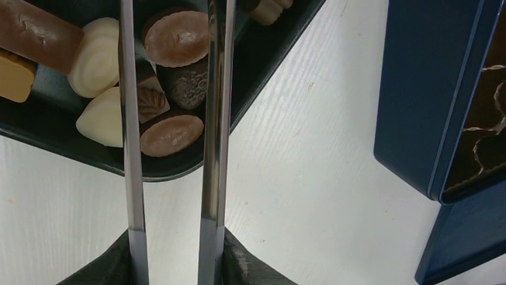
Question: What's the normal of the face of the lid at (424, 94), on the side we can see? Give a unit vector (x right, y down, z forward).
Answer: x=-0.89, y=0.38, z=-0.25

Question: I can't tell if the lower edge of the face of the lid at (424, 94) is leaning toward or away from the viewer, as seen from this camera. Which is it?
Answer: Away from the viewer

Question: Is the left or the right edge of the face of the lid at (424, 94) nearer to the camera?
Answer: The right edge

